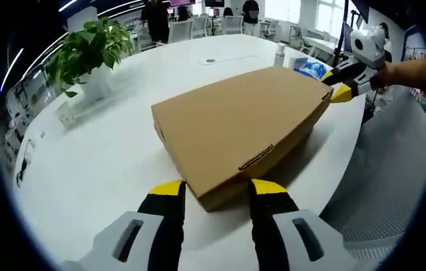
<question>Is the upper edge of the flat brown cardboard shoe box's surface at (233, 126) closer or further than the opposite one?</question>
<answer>further</answer>
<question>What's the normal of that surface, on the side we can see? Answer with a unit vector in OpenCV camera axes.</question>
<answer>x=-0.08, y=-0.67, z=-0.74</answer>
